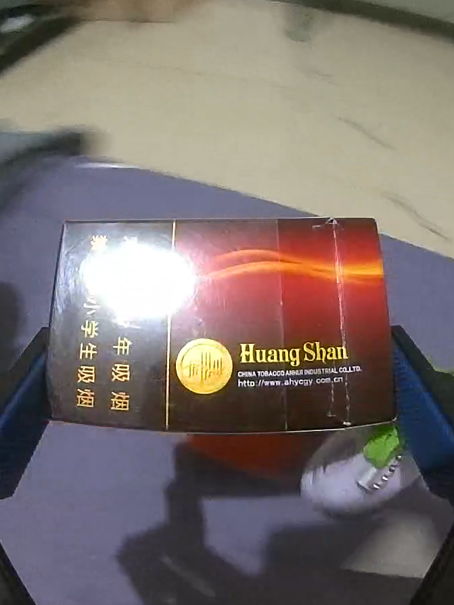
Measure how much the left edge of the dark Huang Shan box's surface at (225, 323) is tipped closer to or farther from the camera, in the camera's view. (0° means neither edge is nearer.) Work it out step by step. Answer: Normal (right, down, forward): (-0.02, -0.23, -0.97)
Result: Farther by 2°
